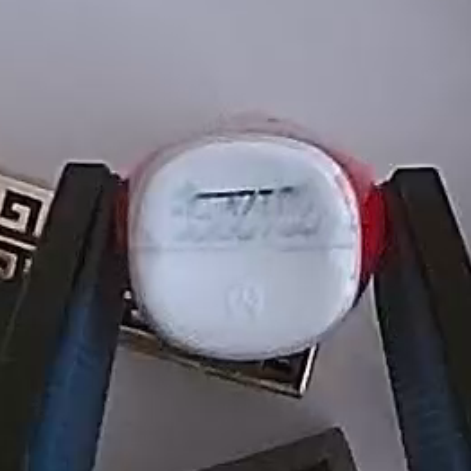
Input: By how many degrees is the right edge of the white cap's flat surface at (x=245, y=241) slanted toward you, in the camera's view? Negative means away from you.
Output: 1
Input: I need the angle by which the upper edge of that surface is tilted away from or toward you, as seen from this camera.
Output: 4 degrees toward me
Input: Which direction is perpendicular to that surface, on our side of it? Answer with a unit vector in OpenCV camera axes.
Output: x=-0.03, y=0.06, z=-1.00
